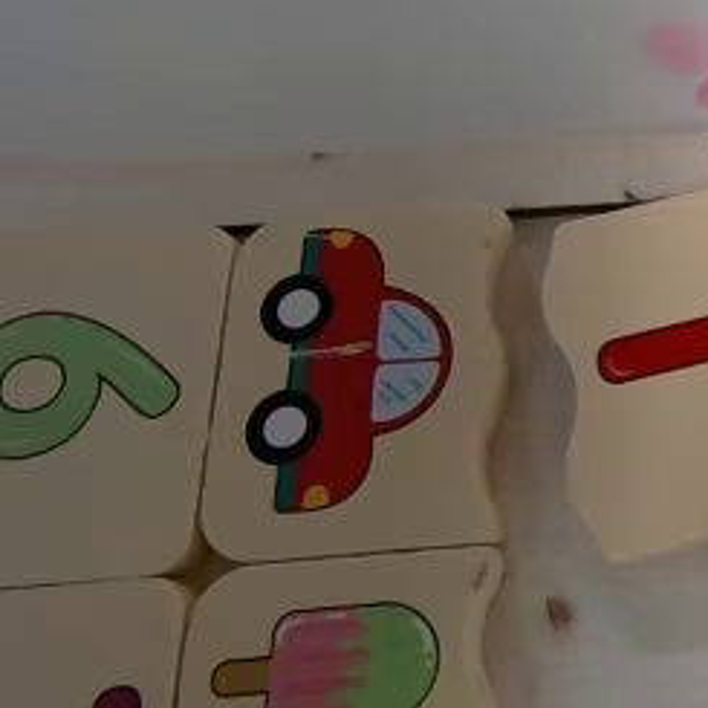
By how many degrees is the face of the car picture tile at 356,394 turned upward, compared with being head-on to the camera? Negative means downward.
15
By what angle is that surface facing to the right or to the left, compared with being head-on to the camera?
22° to the left
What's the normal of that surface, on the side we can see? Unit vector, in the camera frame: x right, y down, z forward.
x=-0.37, y=-0.27, z=-0.89
